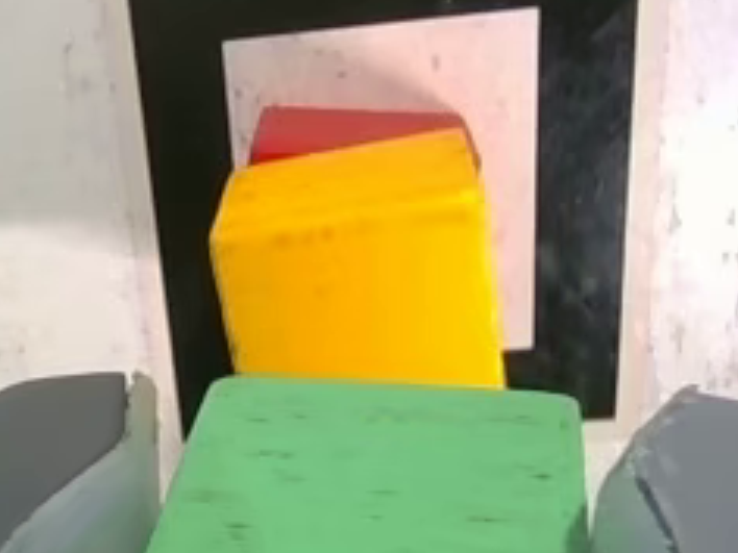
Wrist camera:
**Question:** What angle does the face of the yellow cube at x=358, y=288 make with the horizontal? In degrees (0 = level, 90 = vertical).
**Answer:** 3 degrees.

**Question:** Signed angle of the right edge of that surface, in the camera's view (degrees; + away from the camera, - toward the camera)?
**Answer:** -1

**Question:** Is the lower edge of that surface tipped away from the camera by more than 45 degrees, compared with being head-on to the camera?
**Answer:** No.

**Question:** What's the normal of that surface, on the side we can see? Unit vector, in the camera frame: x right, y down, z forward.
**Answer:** (0.00, 0.35, -0.94)

